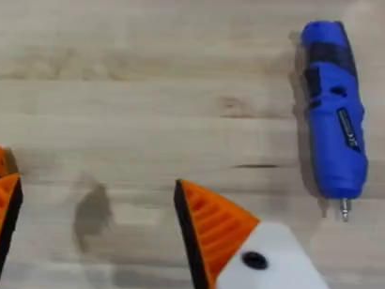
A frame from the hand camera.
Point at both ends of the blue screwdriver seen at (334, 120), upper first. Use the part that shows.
(325, 18) and (344, 220)
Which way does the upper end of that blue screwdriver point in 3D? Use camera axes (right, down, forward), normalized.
x=-0.03, y=-0.98, z=0.21
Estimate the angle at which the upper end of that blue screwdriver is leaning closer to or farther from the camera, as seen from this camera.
15 deg farther from the camera
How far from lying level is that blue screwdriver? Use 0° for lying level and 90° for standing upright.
1 deg
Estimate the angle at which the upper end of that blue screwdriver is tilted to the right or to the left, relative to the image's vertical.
5 deg to the left
